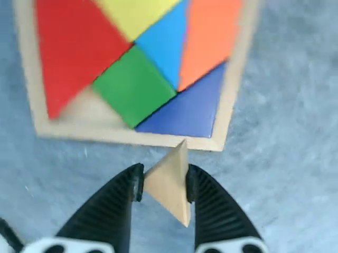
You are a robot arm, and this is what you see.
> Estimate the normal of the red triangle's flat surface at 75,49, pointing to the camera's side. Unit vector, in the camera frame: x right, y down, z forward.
(-0.05, 0.45, -0.89)
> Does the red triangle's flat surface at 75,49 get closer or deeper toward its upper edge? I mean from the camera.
closer
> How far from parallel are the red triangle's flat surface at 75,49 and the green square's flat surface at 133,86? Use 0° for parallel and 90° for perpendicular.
1 deg
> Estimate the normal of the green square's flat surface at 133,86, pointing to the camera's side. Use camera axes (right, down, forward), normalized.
(-0.04, 0.46, -0.89)
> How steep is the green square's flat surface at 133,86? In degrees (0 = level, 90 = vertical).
0 deg
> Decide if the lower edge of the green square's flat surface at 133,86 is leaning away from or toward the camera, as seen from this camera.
away
